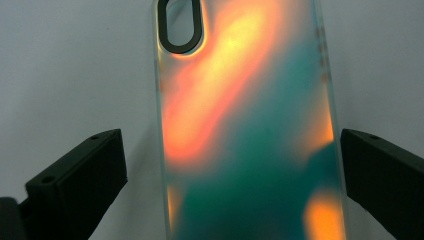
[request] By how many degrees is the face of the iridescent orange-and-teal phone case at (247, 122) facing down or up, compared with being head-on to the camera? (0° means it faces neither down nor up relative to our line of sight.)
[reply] up by 3°
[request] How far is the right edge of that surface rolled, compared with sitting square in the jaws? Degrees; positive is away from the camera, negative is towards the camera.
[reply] -6
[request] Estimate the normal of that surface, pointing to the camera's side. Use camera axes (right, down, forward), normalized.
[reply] x=-0.10, y=-0.06, z=-0.99
